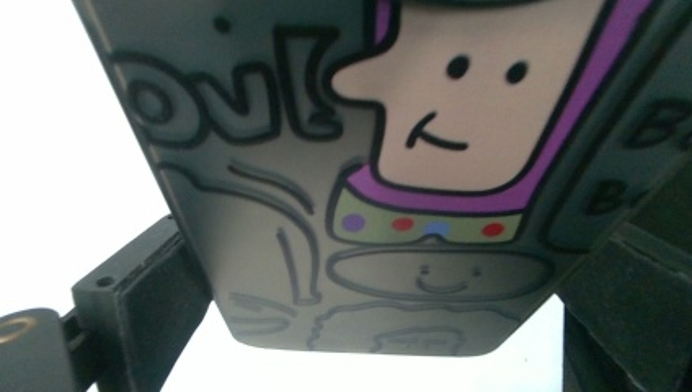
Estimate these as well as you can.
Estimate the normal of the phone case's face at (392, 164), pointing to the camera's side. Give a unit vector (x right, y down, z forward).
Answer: (-0.04, 0.69, -0.72)
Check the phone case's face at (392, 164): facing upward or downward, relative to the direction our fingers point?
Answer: down
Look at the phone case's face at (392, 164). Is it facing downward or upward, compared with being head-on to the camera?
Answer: down
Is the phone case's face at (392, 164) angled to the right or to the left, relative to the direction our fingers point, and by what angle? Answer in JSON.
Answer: {"direction": "left", "degrees": 2}
